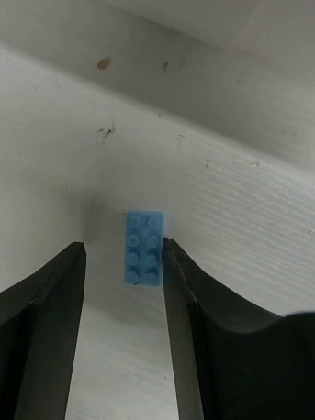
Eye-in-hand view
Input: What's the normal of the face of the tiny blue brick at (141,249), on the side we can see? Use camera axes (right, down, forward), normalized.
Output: x=-0.07, y=0.14, z=-0.99
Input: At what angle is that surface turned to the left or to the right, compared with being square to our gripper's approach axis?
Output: 10 deg left
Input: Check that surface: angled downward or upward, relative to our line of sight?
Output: Down
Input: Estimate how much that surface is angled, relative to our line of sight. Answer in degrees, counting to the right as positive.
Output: -7
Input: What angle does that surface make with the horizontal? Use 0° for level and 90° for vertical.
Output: 3 deg
